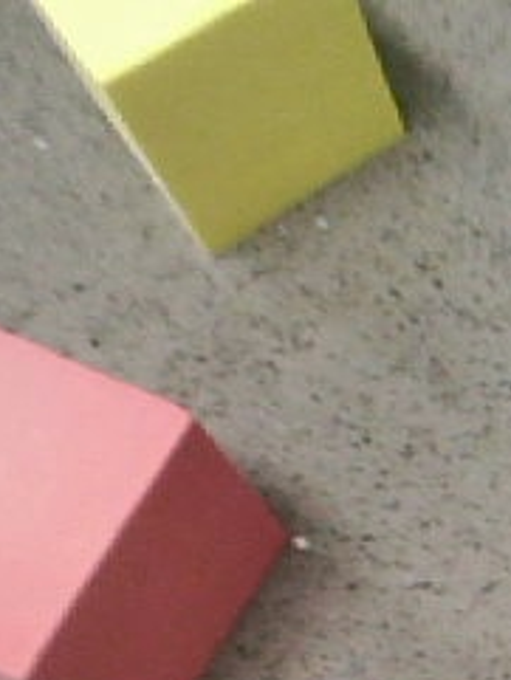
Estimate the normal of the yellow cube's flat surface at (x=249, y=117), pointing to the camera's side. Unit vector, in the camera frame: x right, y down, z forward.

(0.47, 0.66, -0.58)

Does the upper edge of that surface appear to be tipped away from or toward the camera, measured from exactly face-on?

toward

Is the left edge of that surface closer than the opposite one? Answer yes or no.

yes

